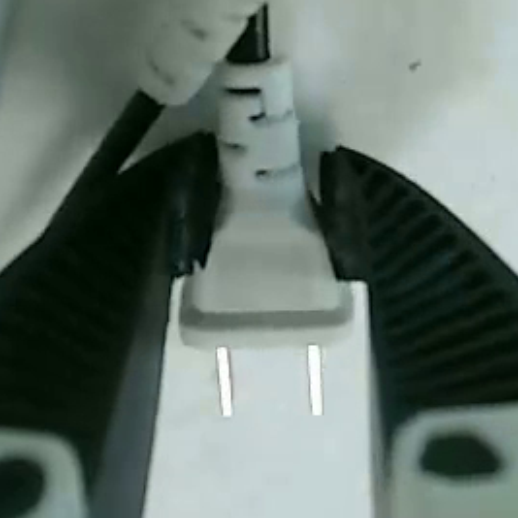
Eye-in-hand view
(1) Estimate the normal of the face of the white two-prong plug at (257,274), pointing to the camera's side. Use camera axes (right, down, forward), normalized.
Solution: x=-0.04, y=0.07, z=-1.00
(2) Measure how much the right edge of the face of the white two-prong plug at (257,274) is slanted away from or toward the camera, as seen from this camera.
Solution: toward by 3°
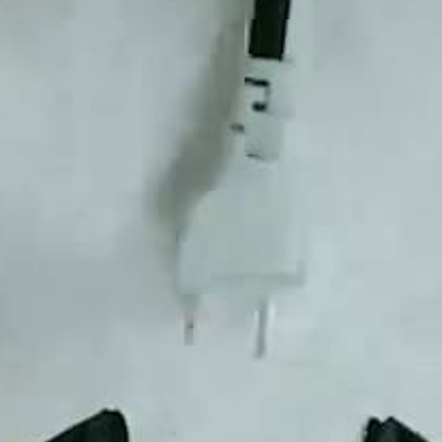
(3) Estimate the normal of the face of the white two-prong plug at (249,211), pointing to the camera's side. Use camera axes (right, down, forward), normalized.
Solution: x=-0.07, y=0.52, z=-0.85
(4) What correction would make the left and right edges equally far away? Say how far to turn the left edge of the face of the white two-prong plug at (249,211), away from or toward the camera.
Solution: turn it toward the camera by 3°
